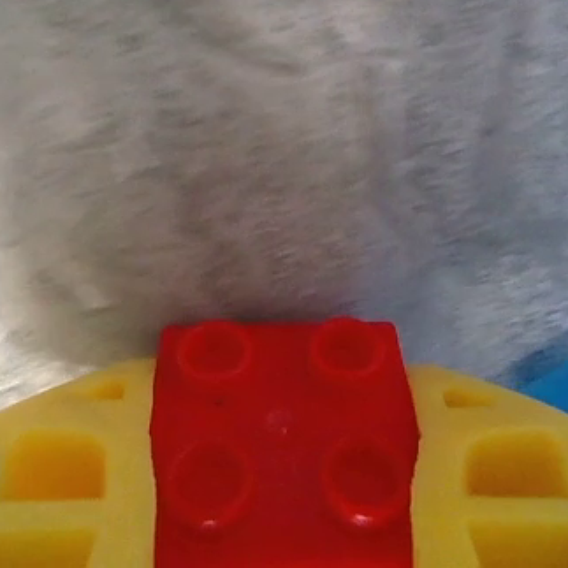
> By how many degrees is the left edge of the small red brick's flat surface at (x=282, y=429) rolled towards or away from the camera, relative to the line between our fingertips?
away by 2°
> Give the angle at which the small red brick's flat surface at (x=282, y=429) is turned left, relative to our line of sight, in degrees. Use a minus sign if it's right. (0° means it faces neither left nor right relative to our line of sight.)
2
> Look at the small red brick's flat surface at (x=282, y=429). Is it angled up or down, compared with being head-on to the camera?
up
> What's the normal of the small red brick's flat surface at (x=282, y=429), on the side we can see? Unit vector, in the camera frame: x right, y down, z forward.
(-0.03, -0.69, -0.73)
